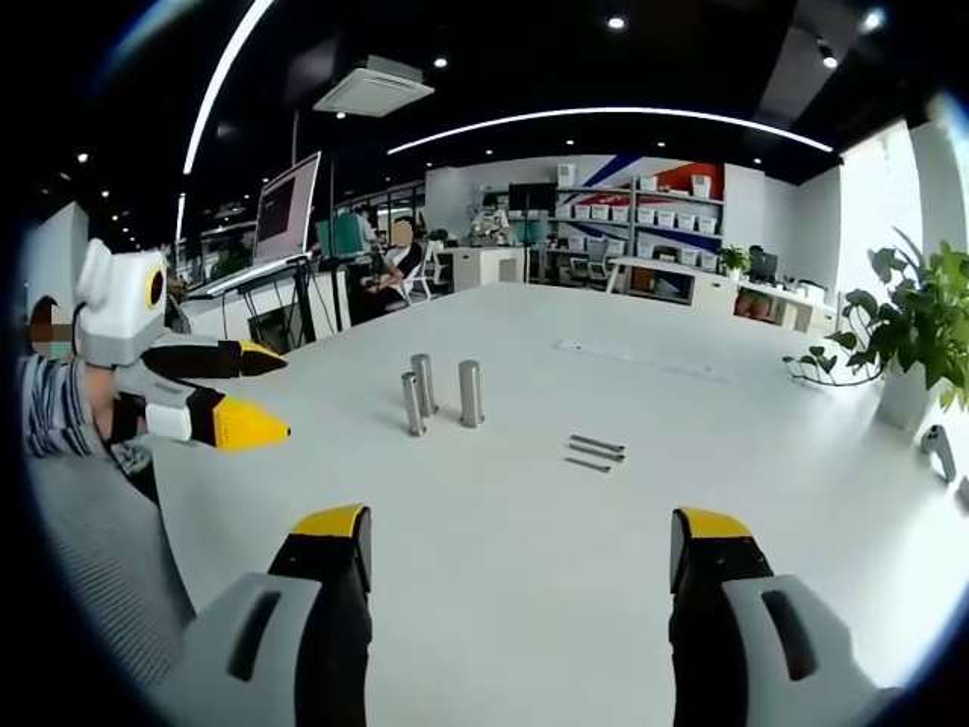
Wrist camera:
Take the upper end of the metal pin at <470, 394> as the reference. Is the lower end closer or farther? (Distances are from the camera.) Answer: farther
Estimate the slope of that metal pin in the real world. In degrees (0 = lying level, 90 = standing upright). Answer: 89°
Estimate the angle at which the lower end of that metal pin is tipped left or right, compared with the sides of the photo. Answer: right by 3°
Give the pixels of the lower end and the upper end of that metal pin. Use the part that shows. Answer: <472, 427> and <468, 361>
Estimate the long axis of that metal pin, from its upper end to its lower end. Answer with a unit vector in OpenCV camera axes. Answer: (0.03, 0.93, 0.37)
